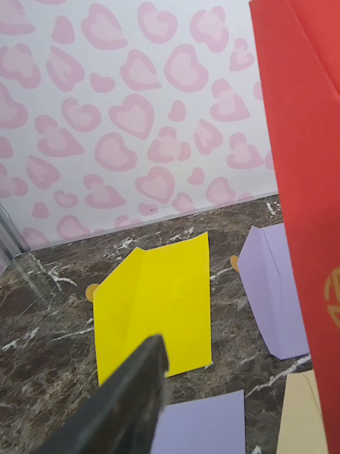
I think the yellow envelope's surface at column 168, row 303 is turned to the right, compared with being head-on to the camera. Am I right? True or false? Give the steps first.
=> Normal (right, down, forward): [-0.31, -0.75, -0.59]
Result: False
